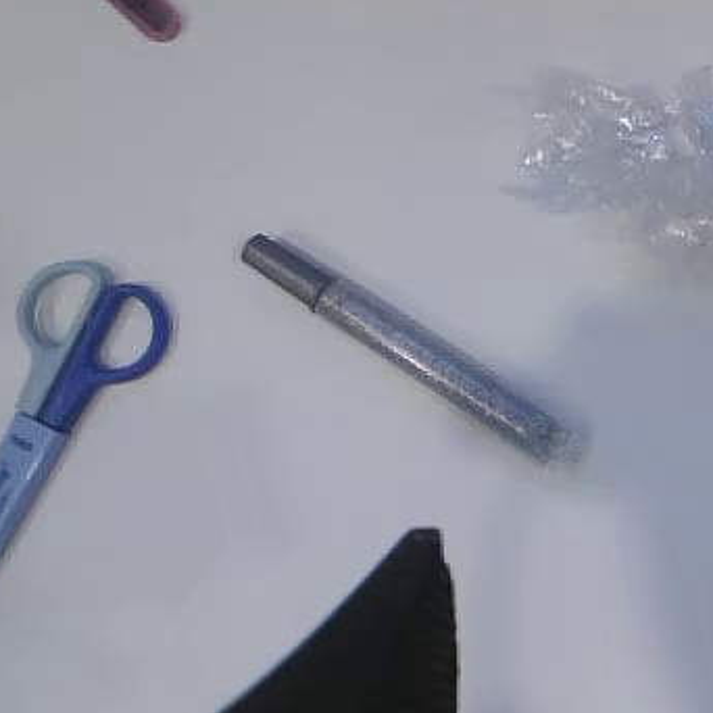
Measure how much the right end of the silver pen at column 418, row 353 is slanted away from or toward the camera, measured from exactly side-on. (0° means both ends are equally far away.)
19 degrees toward the camera
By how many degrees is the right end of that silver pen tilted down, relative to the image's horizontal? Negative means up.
34
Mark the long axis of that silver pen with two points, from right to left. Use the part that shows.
column 576, row 458 and column 249, row 241
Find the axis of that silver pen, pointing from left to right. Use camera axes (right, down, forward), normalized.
[0.77, 0.53, -0.36]
